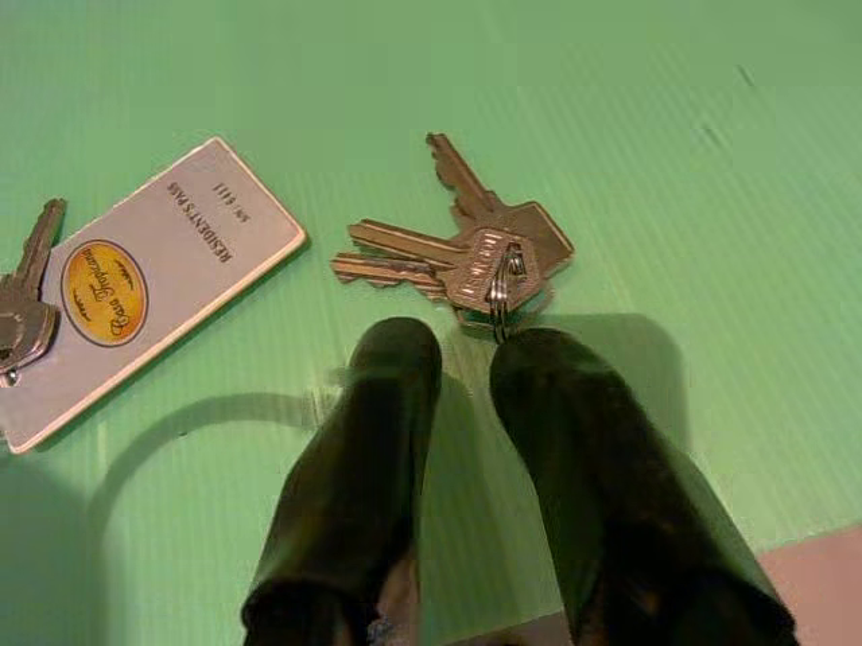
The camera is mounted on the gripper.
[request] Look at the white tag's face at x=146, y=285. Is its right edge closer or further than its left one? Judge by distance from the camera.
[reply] Closer
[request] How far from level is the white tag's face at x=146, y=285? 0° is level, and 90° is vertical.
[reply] 1°
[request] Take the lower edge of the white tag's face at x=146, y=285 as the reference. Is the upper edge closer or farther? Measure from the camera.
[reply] Farther
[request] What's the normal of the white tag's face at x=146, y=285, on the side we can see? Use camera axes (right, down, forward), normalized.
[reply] [-0.16, -0.39, -0.91]
